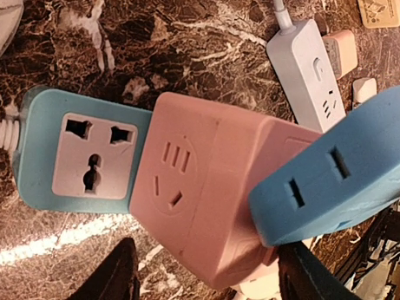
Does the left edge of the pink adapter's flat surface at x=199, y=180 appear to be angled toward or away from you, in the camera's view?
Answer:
away from me
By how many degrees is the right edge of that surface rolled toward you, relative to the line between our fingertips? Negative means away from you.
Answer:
47
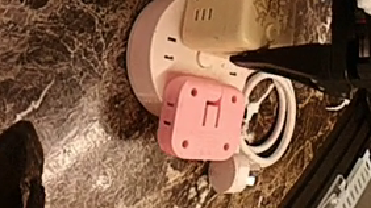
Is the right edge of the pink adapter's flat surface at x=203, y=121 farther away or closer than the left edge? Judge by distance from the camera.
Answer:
farther away
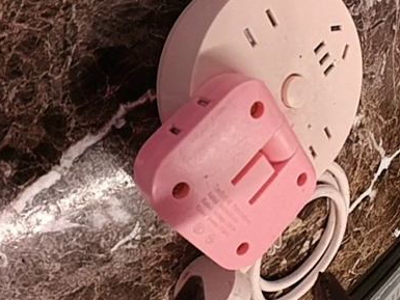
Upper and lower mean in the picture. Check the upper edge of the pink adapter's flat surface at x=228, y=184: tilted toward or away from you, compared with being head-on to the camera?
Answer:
toward me
